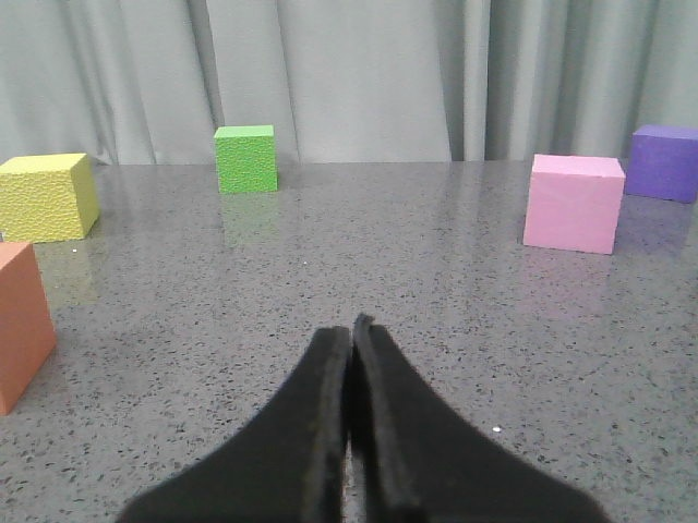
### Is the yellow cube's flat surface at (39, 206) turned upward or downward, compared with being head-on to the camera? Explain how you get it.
Normal (right, down, forward): (0.25, 0.41, -0.88)
Result: Down.

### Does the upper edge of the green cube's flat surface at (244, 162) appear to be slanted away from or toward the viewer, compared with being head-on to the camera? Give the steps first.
Normal (right, down, forward): (0.14, 0.43, -0.89)
Result: Toward.

